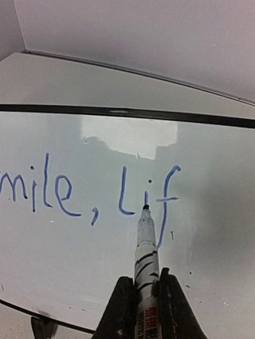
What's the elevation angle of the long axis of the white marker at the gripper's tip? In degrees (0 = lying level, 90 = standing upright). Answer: 32 deg.
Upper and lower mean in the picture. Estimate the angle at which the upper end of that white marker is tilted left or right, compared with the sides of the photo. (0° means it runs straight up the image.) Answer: Left by 1 deg.
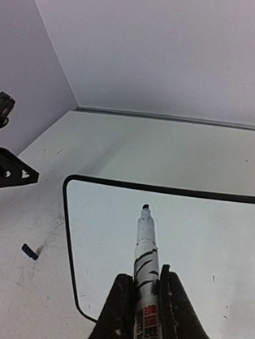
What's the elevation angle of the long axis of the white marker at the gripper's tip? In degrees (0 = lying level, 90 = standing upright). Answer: 16 deg.
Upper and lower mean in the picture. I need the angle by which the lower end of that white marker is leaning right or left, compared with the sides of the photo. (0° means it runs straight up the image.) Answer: Right by 1 deg.
